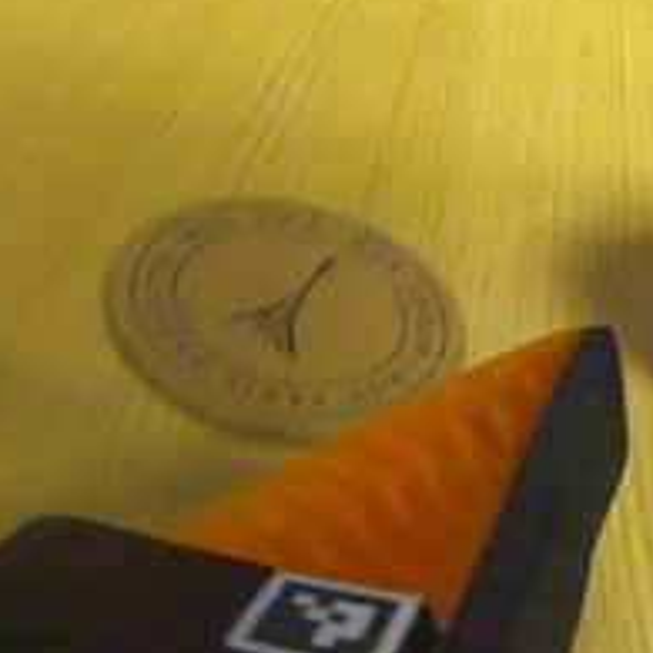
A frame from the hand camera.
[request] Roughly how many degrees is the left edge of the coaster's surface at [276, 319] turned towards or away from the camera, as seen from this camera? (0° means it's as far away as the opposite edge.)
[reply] Towards by 8°
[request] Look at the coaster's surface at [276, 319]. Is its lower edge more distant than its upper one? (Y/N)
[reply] N
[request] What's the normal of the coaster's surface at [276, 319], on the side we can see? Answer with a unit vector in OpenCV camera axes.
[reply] x=0.13, y=-0.61, z=-0.78
